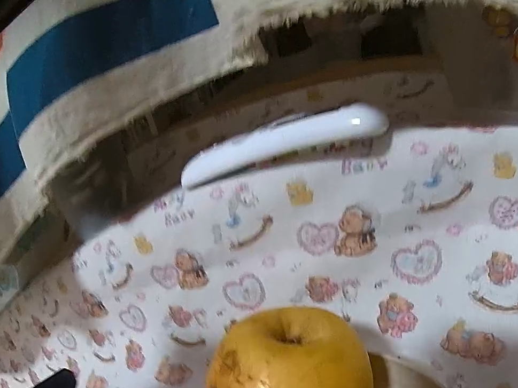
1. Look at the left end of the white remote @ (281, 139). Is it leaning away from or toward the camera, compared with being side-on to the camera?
Away
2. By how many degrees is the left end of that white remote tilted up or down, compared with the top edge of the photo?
17 degrees down
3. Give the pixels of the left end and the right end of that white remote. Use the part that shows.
(179, 178) and (387, 116)
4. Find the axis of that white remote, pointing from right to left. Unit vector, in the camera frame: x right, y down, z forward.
(-0.84, 0.21, 0.50)
